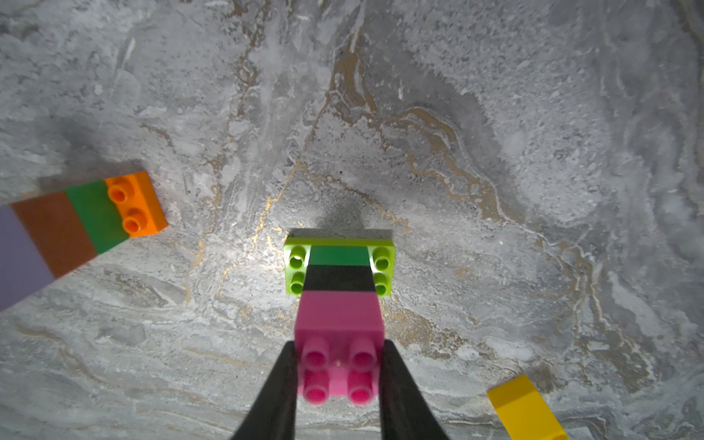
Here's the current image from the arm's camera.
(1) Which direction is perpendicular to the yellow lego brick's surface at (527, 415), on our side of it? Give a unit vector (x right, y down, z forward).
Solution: x=-0.36, y=-0.33, z=-0.87
